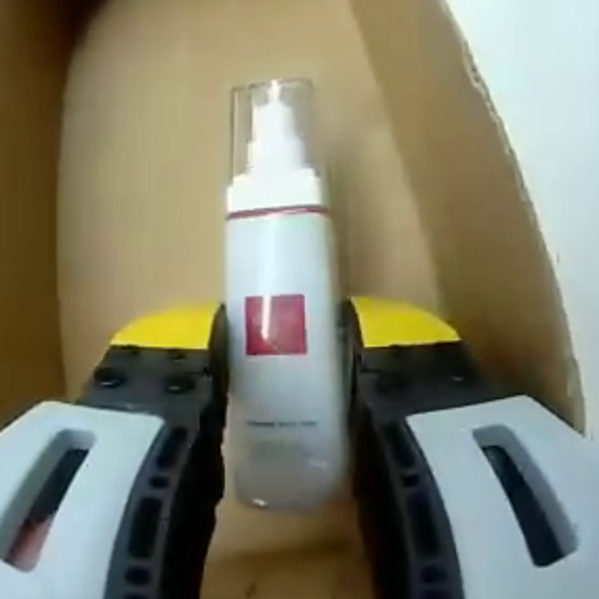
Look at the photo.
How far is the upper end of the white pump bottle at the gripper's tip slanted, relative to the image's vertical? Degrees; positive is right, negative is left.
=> -2
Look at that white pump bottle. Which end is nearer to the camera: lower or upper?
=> Lower
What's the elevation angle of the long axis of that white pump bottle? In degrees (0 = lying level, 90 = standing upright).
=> 3°
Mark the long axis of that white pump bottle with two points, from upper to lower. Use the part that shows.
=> [271, 80] and [287, 510]
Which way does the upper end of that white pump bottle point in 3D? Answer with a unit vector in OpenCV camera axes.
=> [-0.05, -0.99, 0.13]
